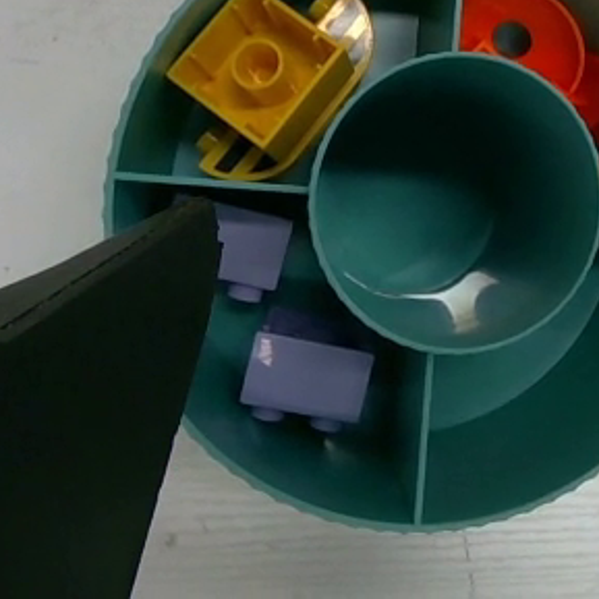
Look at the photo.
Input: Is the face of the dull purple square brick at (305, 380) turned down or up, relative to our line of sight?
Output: Down
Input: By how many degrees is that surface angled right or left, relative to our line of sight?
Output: 2 deg right
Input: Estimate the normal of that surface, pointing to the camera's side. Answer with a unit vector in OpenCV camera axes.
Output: [0.03, 0.10, -0.99]
